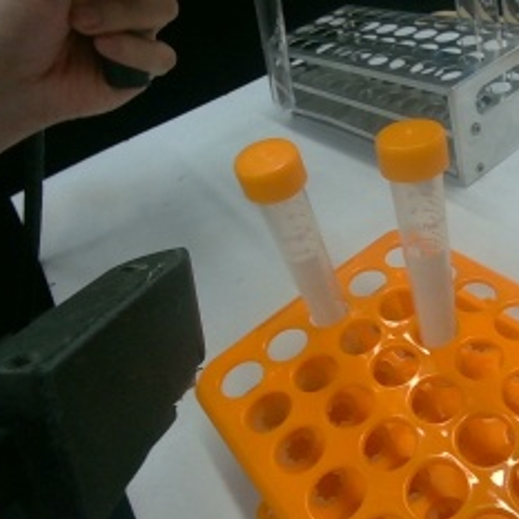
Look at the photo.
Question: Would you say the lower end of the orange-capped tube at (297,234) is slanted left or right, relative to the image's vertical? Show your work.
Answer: Ends: lower (334,323); upper (258,141)
Result: Right

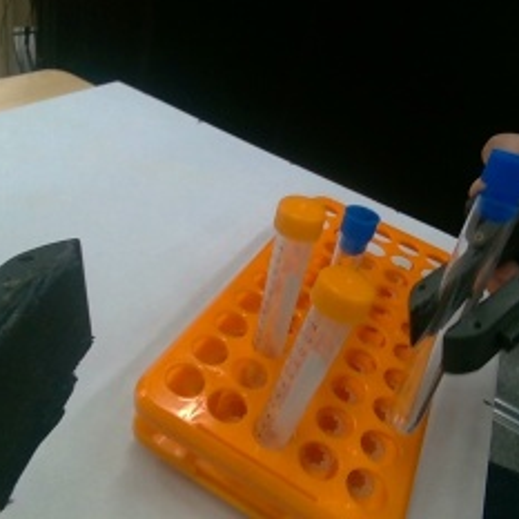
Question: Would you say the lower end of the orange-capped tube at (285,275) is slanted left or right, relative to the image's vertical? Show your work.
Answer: Ends: lower (266,355); upper (305,196)
Result: Left

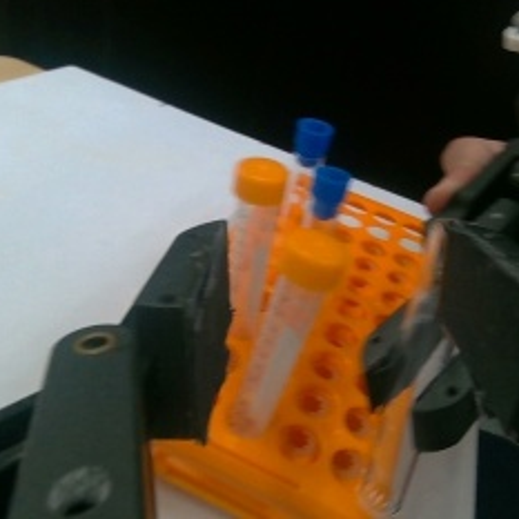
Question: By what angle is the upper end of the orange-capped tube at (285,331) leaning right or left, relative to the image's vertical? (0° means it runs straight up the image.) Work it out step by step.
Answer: Ends: upper (325,233); lower (243,435)
Result: 22° right

